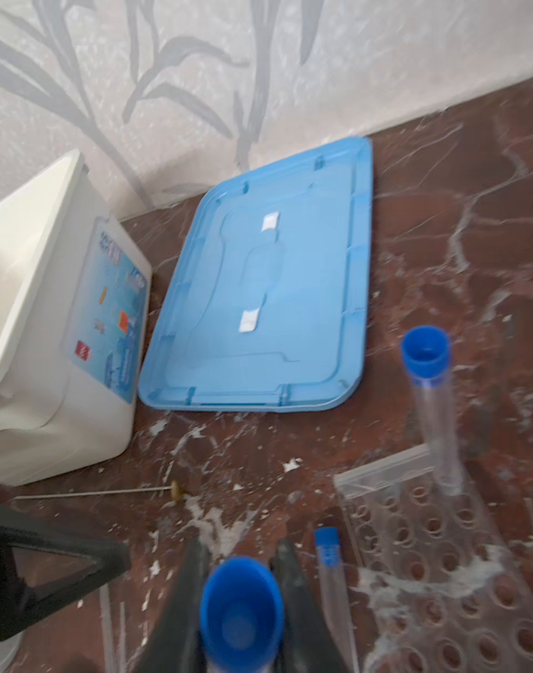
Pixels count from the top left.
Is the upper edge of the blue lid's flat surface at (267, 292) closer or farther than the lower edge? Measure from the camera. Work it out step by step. Normal (right, down, forward): x=-0.41, y=-0.53, z=-0.75
Result: Farther.
